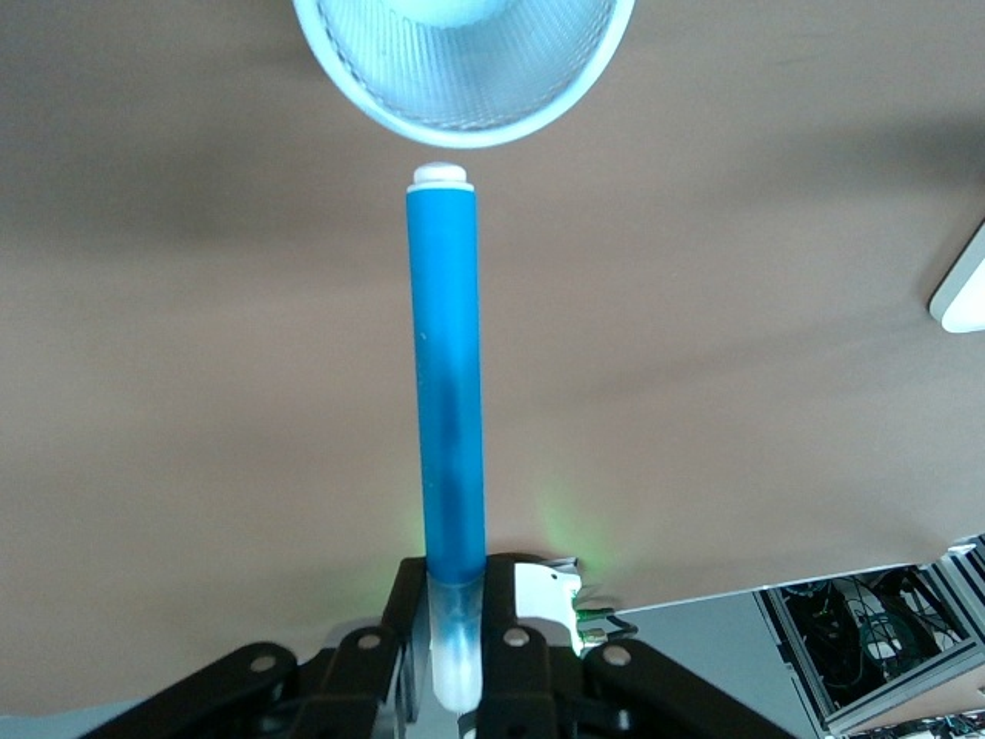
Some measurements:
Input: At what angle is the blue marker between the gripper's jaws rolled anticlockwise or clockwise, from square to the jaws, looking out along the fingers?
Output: 0°
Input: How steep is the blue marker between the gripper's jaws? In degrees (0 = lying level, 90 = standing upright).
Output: 32°
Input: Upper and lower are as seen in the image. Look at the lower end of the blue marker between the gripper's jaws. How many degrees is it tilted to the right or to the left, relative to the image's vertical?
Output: right by 2°
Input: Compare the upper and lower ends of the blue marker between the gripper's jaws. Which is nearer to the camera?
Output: upper
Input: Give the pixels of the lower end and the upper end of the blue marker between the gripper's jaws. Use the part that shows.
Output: (456, 584) and (438, 163)
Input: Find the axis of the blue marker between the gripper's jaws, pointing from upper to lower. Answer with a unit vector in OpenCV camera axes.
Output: x=0.02, y=0.96, z=0.27
